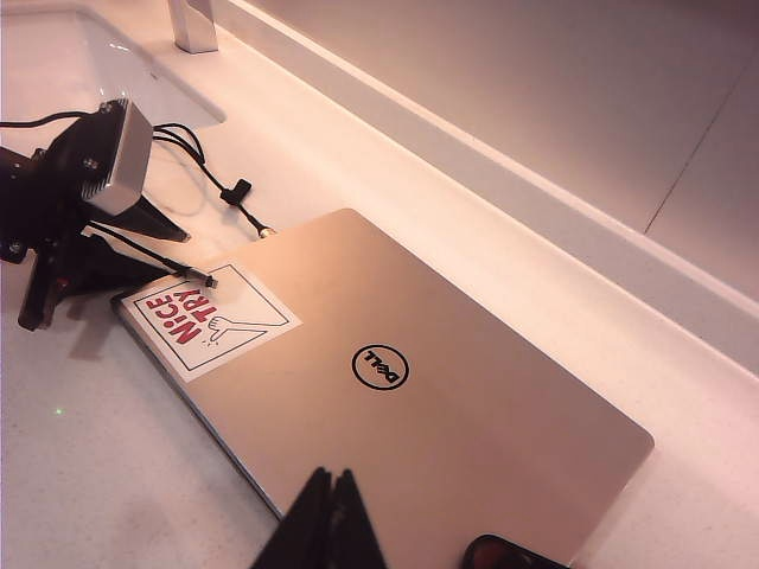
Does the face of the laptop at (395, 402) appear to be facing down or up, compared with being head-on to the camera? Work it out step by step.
Normal (right, down, forward): (0.17, -0.73, -0.66)
Result: up
